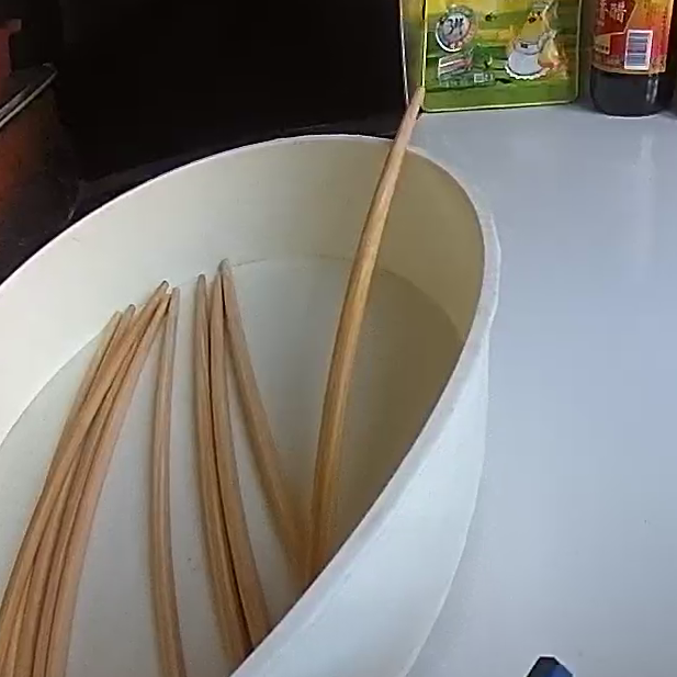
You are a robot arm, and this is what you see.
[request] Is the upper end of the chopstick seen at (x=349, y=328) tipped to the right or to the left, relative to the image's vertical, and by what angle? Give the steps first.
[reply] Ends: upper (x=420, y=87); lower (x=318, y=577)
Result: 12° to the right
